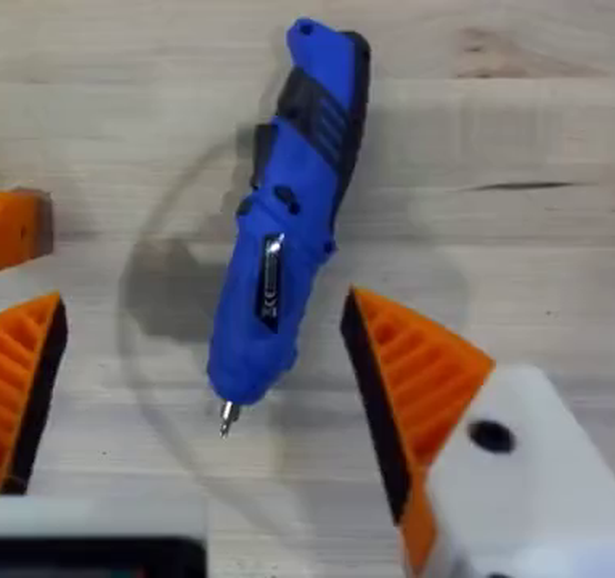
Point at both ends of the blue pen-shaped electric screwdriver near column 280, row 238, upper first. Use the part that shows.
column 344, row 27 and column 221, row 434
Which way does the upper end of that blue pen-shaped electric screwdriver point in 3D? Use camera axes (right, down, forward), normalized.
x=0.29, y=-0.95, z=-0.07
